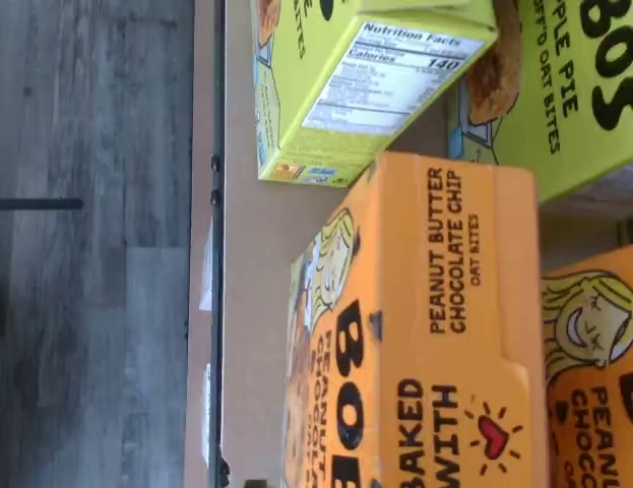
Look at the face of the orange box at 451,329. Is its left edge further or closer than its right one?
closer

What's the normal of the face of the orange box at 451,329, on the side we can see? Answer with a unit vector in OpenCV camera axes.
x=0.16, y=-0.26, z=-0.95

